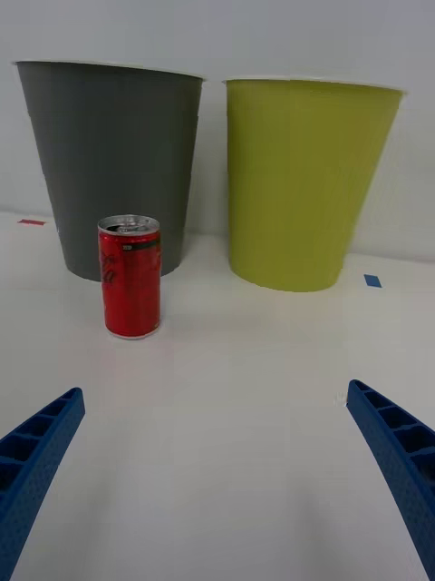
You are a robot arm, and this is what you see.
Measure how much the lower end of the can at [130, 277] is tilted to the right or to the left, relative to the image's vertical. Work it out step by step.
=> Ends: lower [133, 338]; upper [127, 214]
Result: 3° to the right.
